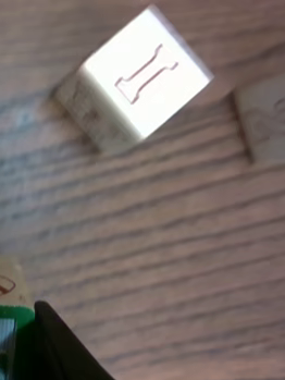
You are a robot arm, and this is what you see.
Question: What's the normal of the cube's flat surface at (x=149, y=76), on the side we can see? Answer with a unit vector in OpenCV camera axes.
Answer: x=0.50, y=-0.01, z=-0.86

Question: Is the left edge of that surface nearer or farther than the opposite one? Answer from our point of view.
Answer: Nearer.

